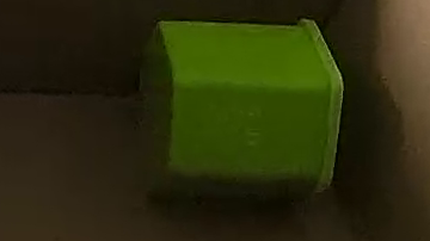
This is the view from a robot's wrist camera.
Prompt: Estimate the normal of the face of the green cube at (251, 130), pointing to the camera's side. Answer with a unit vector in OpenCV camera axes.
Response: [0.24, 0.22, -0.94]

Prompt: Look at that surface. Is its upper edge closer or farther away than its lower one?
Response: closer

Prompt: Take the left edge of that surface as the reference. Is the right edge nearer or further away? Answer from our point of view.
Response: further away

